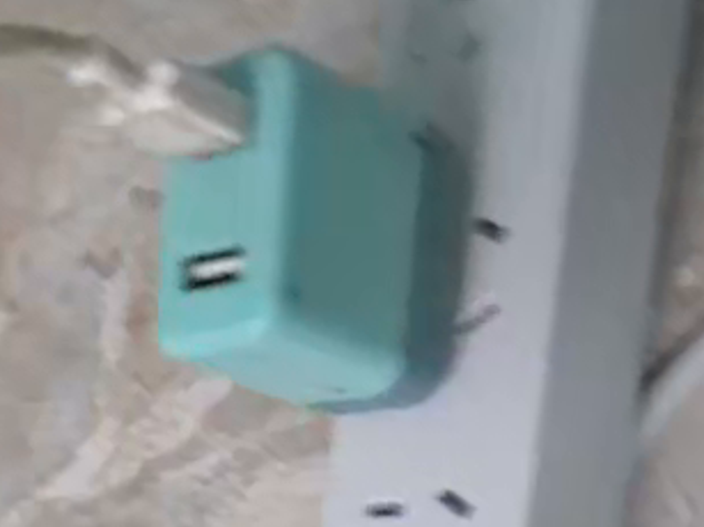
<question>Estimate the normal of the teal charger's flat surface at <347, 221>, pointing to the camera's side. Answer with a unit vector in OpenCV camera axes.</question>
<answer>x=0.77, y=-0.14, z=-0.62</answer>
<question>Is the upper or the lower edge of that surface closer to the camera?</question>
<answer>The lower edge.</answer>
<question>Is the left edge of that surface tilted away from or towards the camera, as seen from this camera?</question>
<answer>Towards the camera.</answer>
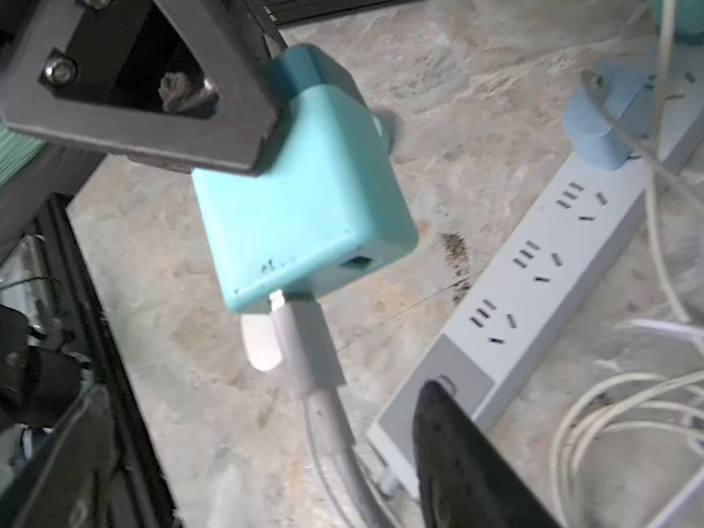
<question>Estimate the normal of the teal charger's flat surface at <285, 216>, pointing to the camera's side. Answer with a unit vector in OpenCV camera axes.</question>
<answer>x=-0.32, y=0.08, z=-0.94</answer>
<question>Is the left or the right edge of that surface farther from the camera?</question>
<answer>The left edge.</answer>
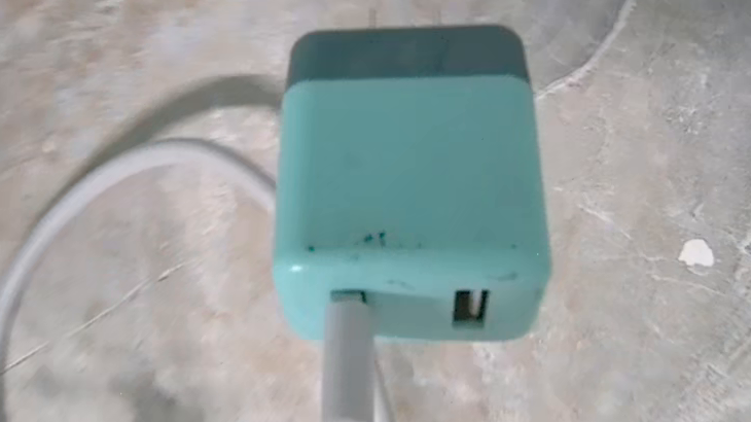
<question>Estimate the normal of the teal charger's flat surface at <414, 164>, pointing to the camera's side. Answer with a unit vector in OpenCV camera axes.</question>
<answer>x=-0.01, y=-0.40, z=-0.91</answer>
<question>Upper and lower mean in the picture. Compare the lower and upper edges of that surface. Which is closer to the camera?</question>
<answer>The lower edge.</answer>
